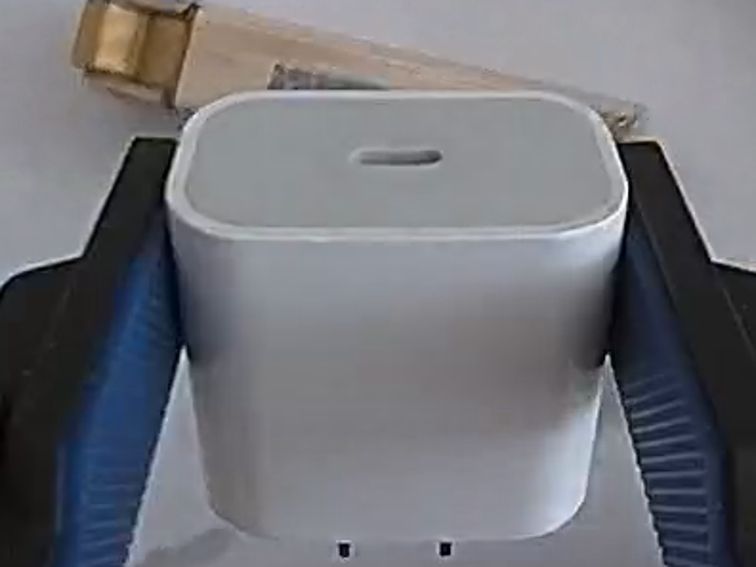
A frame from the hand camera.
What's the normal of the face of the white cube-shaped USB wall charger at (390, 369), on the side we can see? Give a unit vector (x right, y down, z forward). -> x=-0.04, y=0.51, z=-0.86
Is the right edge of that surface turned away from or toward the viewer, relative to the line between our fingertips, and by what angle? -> 2 deg toward.
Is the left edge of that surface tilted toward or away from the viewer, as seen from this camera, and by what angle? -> 2 deg away.
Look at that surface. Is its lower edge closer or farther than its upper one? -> Farther.
